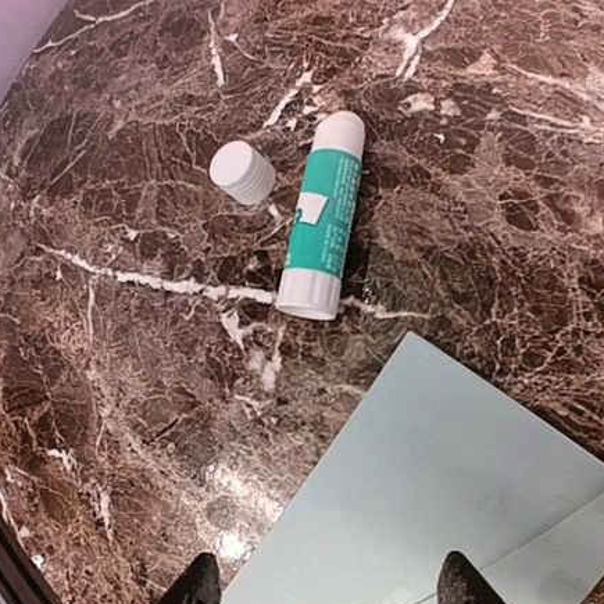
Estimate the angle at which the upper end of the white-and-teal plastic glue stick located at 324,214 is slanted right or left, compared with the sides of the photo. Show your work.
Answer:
Ends: upper 343,110; lower 306,318
Result: 10 degrees right
